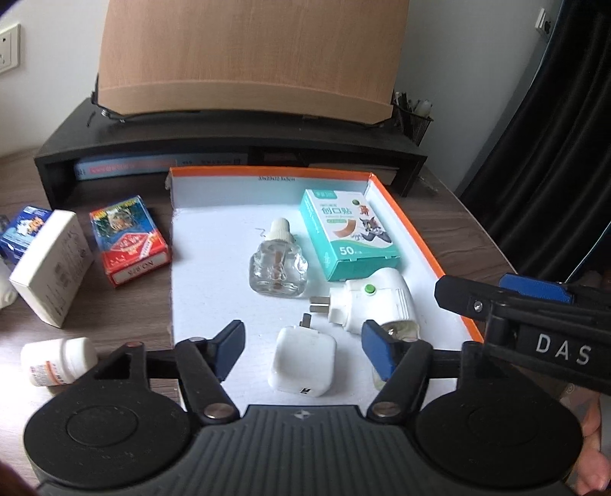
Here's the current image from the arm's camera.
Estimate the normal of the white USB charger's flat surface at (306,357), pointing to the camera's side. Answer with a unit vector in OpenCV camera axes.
(0.21, -0.65, -0.73)
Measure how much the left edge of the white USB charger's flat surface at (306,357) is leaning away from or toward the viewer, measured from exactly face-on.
13° toward.
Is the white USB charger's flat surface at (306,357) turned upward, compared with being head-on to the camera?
Yes.
